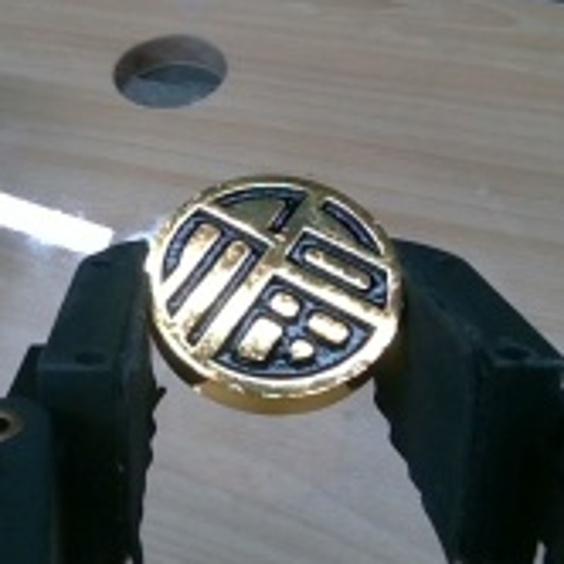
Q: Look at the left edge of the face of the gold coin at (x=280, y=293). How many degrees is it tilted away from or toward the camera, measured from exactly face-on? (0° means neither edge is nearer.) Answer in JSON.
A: {"direction": "none", "degrees": 0}
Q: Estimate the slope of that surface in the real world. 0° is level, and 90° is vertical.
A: 7 deg
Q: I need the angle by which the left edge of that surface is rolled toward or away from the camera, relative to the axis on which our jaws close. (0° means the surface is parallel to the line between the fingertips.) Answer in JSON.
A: {"direction": "away", "degrees": 5}
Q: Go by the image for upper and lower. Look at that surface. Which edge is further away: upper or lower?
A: the upper edge
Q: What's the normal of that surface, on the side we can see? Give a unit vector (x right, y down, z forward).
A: (0.01, -0.47, -0.89)
